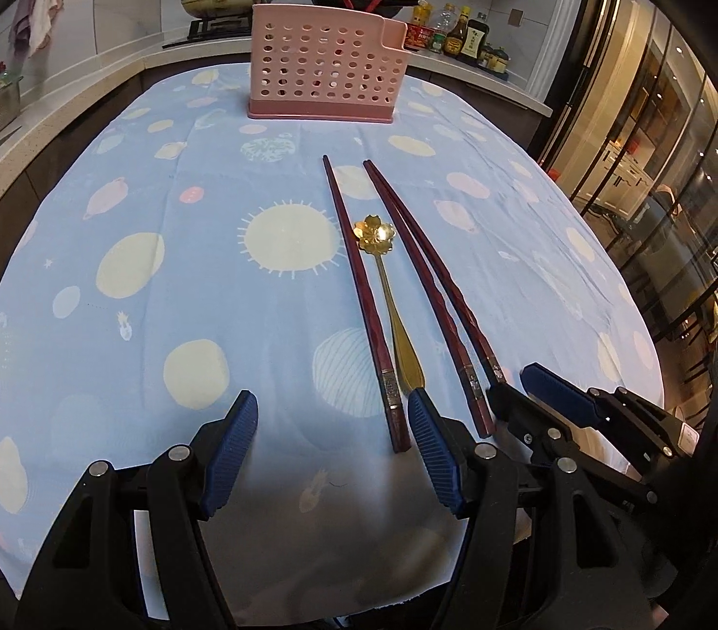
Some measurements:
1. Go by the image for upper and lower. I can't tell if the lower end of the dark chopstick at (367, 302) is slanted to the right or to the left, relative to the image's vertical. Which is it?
Right.
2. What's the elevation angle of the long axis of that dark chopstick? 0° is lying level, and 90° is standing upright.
0 degrees.
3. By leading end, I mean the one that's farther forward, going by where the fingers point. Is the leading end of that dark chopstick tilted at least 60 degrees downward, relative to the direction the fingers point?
No.
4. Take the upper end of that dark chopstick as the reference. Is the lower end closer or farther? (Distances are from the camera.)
Closer.
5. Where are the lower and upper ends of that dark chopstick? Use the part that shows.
(404, 451) and (323, 155)
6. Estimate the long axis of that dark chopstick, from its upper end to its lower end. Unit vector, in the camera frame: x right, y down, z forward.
(0.21, 0.85, -0.48)
